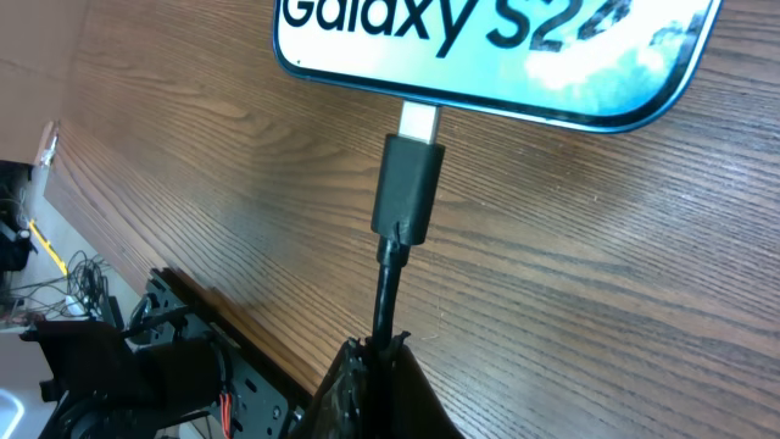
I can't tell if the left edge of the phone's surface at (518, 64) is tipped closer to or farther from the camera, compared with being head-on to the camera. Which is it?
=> farther from the camera
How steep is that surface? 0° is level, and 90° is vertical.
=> 10°
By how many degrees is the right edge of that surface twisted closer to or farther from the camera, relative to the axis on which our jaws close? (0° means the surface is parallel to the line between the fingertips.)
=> closer to the camera by 30°
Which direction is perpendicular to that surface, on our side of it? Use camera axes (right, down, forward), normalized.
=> [-0.50, 0.12, -0.86]
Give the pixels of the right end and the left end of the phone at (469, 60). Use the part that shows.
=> (695, 77) and (274, 46)
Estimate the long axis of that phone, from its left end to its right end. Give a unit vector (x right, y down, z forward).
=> [0.85, 0.26, -0.46]
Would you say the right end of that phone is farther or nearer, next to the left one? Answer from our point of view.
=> nearer
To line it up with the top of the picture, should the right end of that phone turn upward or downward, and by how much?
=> turn it upward by 4°
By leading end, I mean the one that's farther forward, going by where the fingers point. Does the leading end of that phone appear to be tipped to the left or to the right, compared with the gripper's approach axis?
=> to the left
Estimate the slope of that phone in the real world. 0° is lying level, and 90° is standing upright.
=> 3°
